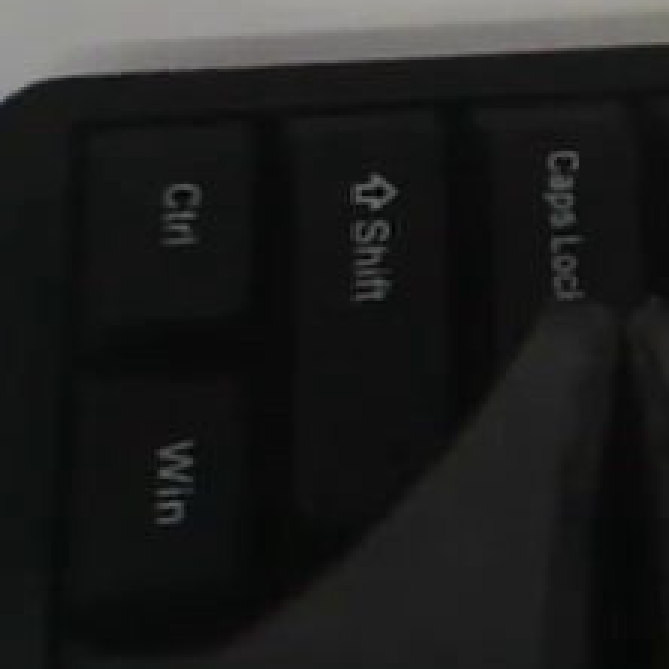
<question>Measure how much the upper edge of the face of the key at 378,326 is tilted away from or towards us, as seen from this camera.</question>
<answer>8° away</answer>
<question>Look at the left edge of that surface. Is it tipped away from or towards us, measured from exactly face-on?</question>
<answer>Away</answer>
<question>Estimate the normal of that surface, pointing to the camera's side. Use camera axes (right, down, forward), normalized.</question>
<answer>x=-0.19, y=-0.14, z=-0.97</answer>
